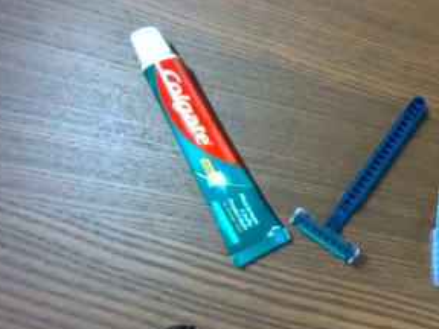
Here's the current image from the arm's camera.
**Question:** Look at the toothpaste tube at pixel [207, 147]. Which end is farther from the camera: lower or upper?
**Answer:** The upper end.

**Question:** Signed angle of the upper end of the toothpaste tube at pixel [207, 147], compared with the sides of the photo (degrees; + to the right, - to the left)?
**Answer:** -29

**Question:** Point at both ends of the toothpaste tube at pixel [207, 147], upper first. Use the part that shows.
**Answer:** [141, 28] and [267, 253]

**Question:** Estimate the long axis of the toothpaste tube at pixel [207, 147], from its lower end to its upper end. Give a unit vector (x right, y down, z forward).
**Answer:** [-0.45, -0.88, 0.17]

